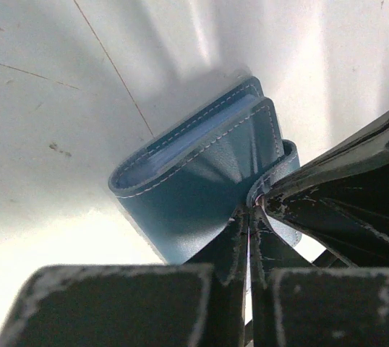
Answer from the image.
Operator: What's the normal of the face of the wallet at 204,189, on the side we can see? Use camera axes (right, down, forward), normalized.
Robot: (0.48, 0.40, -0.79)
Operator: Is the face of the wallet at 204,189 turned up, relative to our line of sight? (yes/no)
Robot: No
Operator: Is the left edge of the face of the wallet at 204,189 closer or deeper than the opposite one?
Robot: Closer
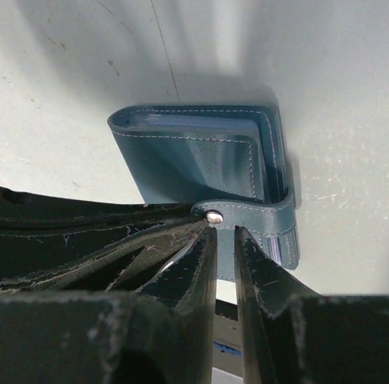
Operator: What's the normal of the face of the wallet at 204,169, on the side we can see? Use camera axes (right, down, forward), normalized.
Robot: (-0.39, 0.64, -0.66)
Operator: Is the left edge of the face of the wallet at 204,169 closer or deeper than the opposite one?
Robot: Deeper
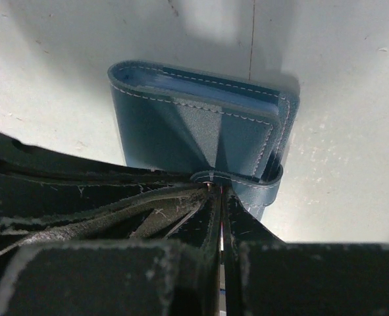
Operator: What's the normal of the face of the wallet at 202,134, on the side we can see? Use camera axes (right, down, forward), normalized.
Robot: (-0.26, 0.67, -0.70)
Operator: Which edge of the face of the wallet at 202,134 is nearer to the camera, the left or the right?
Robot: The right edge
